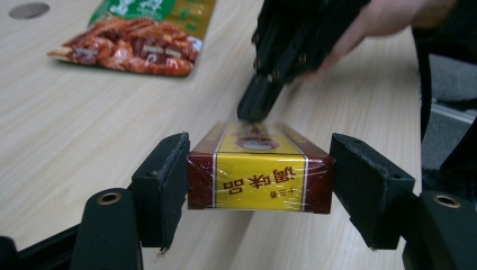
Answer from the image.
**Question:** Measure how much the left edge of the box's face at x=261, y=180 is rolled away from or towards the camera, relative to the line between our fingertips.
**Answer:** 1° away from the camera

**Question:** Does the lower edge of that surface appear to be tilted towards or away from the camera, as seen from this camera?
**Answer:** away from the camera

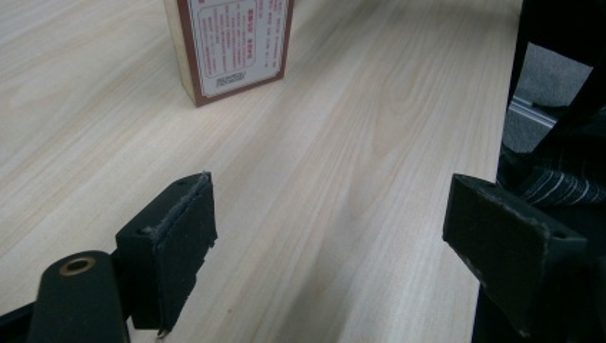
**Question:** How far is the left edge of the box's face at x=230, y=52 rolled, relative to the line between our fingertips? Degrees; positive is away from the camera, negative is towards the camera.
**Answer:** -33

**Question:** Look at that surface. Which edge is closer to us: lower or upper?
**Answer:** the upper edge

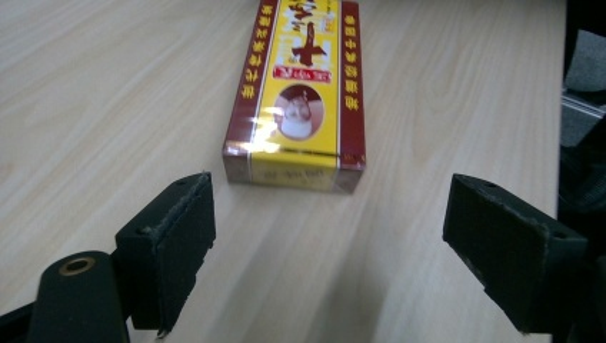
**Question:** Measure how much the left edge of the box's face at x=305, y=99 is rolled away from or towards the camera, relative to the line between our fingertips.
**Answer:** 5° towards the camera

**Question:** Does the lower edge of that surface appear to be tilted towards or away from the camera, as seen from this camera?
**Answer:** towards the camera

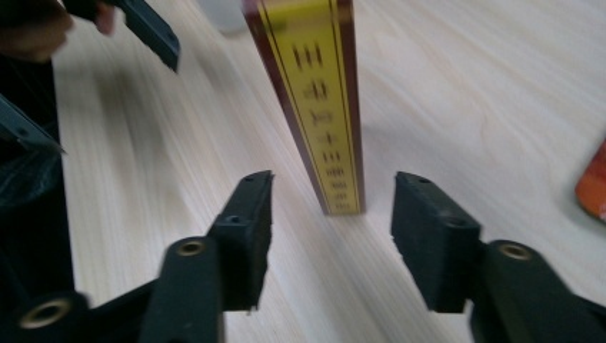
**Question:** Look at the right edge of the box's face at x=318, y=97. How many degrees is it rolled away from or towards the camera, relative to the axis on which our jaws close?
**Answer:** 0°

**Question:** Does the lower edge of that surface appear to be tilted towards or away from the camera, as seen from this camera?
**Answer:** away from the camera

